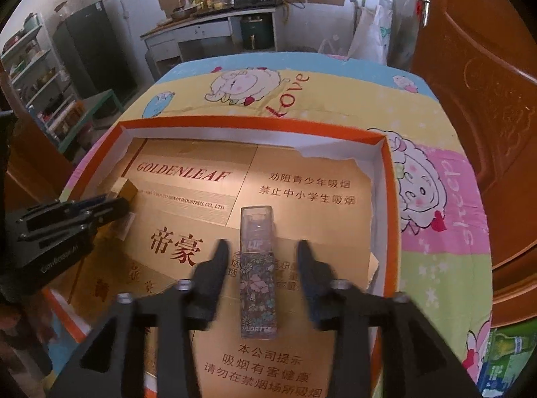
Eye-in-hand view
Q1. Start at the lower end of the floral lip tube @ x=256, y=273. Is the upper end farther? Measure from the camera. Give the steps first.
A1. Ends: upper x=254, y=206; lower x=259, y=339
Axis, lower to upper (right, down, forward): x=-0.05, y=-0.87, z=0.48
Result: Yes

